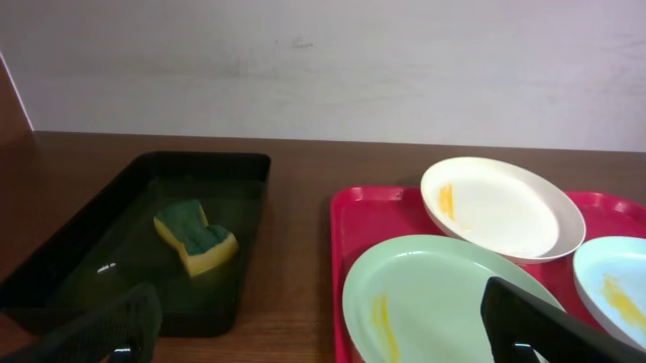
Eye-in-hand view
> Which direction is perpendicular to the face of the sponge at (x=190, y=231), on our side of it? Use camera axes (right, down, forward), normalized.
(0.07, -0.83, -0.55)
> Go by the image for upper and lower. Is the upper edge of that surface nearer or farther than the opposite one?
farther
